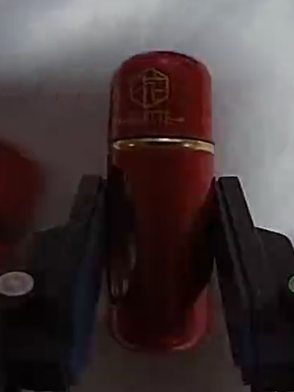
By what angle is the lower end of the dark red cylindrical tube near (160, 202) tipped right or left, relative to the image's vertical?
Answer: 1 degree left
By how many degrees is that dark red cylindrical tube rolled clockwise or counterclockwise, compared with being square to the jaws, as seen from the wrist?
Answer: 1 degree clockwise
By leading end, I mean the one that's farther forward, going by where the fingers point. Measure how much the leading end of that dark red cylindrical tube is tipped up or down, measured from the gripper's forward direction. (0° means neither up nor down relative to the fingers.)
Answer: 57 degrees up
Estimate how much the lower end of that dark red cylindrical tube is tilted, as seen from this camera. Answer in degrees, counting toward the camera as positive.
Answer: 2
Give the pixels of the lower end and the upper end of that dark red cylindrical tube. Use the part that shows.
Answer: (157, 351) and (163, 52)
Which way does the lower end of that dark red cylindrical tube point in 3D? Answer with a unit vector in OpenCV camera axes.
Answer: x=-0.03, y=1.00, z=-0.05
